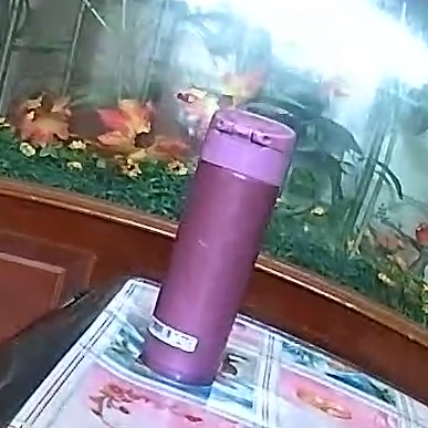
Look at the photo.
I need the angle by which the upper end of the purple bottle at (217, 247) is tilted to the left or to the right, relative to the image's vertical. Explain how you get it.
Ends: upper (257, 115); lower (174, 380)
Result: to the right by 17 deg
